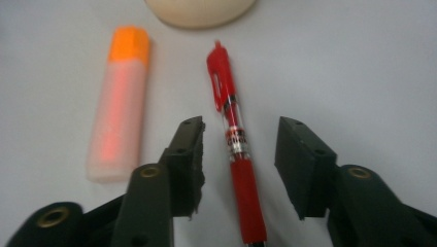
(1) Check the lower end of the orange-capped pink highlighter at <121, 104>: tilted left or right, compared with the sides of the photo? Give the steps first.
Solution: Ends: lower <109, 181>; upper <133, 26>
Result: Left
